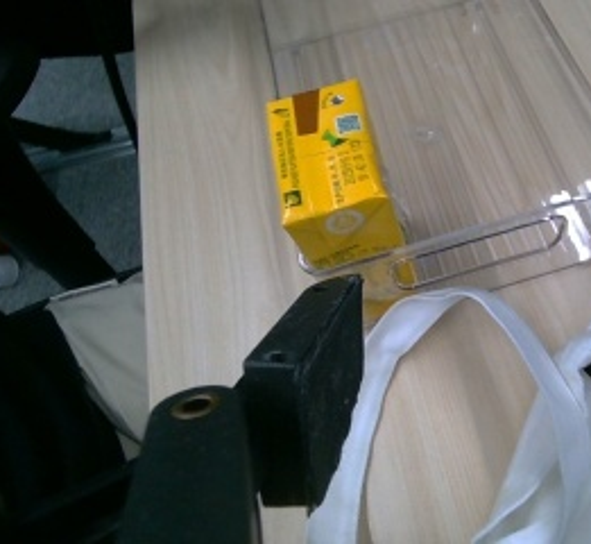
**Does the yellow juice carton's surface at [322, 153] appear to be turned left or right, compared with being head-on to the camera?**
Left

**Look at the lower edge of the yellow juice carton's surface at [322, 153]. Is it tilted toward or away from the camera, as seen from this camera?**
Toward

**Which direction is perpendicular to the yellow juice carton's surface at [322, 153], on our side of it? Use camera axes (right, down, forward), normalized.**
(-0.35, -0.43, -0.83)

